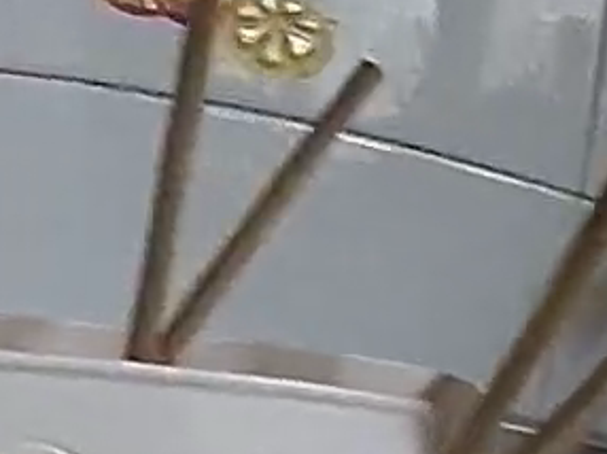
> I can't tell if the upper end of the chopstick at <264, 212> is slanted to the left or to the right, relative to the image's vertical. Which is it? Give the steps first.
Ends: upper <375, 62>; lower <153, 365>
Result: Right
